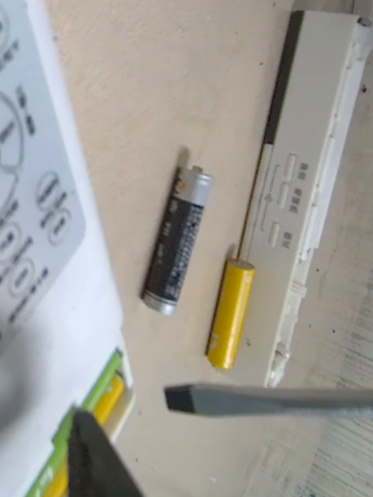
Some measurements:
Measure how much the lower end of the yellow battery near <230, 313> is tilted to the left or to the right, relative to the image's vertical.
to the left by 13 deg

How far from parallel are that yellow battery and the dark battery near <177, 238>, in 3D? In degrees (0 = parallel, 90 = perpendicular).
10 deg

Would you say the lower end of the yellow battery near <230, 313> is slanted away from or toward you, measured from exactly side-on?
away from me

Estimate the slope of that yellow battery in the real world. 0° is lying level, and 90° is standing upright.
0 deg

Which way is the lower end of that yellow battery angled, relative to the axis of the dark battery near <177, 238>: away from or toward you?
away from me

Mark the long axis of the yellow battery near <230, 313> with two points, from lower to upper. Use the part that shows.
<218, 368> and <242, 259>

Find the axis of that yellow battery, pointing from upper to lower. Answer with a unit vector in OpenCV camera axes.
(-0.22, 0.93, 0.30)

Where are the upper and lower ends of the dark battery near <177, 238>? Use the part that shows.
<197, 167> and <156, 311>

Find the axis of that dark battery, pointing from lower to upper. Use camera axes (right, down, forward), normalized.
(0.30, -0.94, -0.14)

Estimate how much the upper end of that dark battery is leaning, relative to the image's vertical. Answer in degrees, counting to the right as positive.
16

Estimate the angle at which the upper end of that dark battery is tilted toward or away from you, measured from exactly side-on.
toward me by 7 deg

